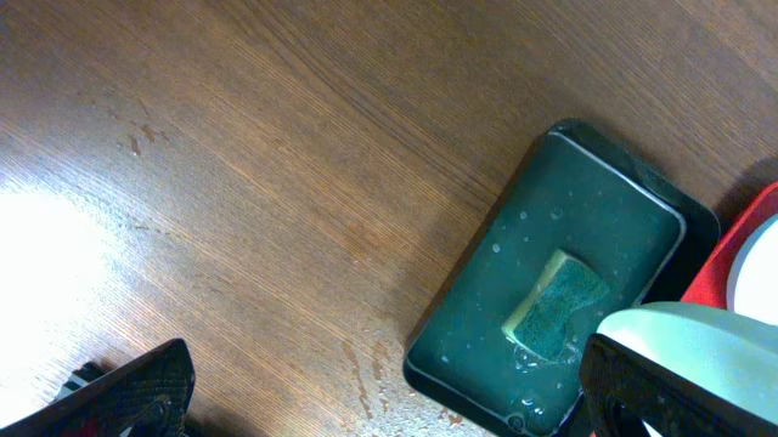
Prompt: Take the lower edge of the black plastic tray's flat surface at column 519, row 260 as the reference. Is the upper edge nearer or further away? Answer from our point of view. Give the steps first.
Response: Normal (right, down, forward): [0.07, 0.08, -0.99]
Result: nearer

